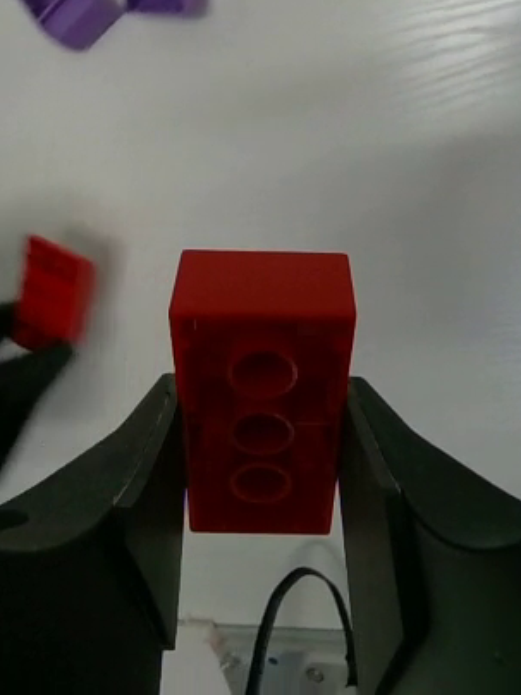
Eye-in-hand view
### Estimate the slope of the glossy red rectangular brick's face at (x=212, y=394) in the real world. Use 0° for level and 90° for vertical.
25 degrees

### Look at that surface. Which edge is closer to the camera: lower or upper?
upper

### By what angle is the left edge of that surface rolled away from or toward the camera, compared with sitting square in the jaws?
toward by 1 degree

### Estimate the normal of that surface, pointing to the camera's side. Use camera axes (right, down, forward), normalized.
(0.00, 0.63, -0.78)

